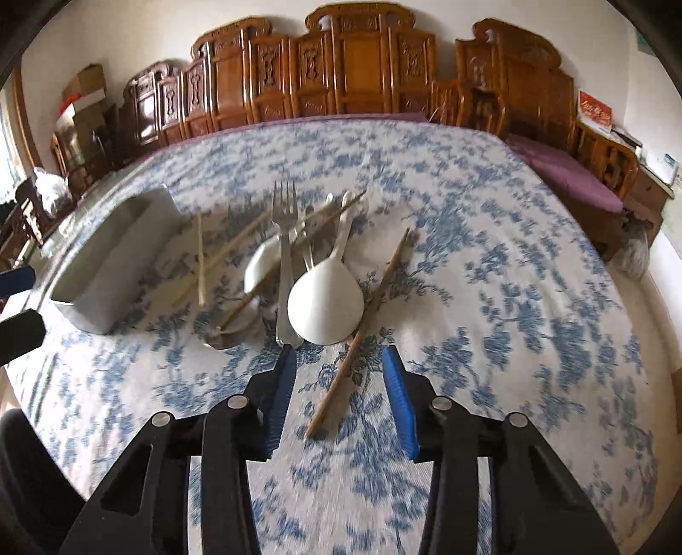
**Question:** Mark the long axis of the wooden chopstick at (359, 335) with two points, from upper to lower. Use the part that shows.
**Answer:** (408, 227) and (306, 439)

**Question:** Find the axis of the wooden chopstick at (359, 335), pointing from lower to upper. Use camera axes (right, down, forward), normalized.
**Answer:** (0.42, -0.68, 0.61)

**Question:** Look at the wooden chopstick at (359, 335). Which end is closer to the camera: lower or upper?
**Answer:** lower

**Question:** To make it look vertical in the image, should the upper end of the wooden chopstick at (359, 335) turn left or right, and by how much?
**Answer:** turn it left by 26°

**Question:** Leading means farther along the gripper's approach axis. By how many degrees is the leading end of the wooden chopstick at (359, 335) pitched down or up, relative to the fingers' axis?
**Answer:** up by 36°

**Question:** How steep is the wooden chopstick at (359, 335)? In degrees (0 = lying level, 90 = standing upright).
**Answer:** 1°

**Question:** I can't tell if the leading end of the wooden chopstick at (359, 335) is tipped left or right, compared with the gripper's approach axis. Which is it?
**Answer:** right

